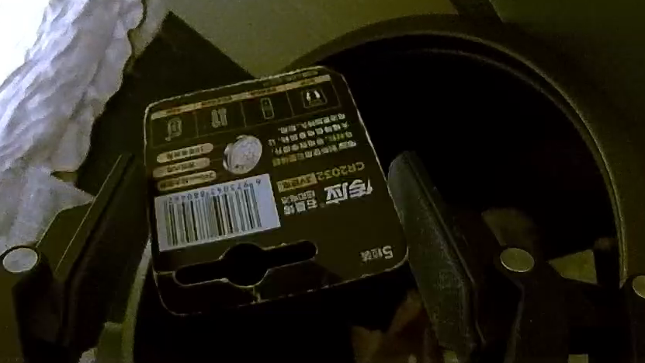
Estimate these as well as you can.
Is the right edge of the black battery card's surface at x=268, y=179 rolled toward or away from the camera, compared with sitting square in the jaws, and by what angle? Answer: 4° toward the camera
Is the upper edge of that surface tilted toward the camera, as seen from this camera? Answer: no
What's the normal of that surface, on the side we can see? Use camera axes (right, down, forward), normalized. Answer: (0.04, -0.50, -0.86)
